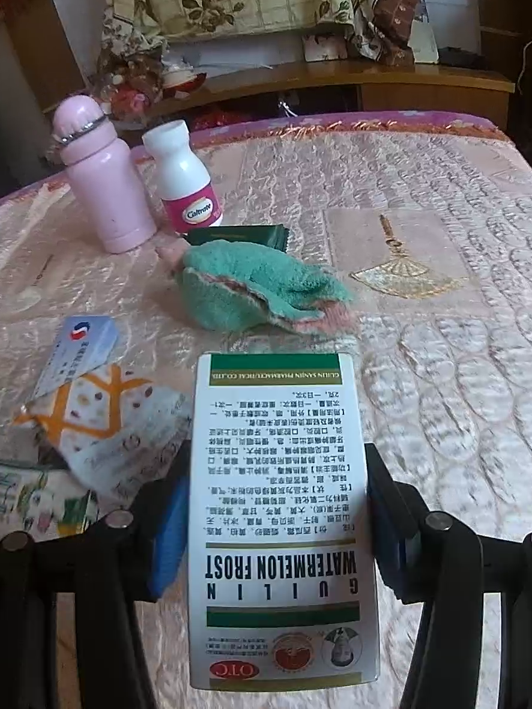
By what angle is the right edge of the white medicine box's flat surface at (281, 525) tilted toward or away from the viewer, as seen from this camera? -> 2° away from the viewer
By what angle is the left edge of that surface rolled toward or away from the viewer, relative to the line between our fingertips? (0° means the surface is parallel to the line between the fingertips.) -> 1° toward the viewer
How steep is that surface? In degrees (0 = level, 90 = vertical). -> 14°
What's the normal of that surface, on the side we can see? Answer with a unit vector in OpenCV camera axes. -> [0.00, -0.52, -0.85]
